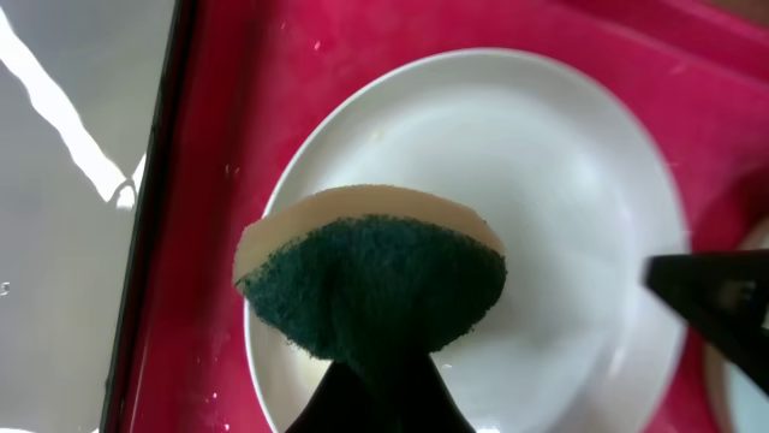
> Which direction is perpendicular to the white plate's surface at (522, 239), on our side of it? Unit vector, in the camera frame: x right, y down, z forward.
[0.25, 0.05, -0.97]
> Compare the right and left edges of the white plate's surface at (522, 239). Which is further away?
Right.
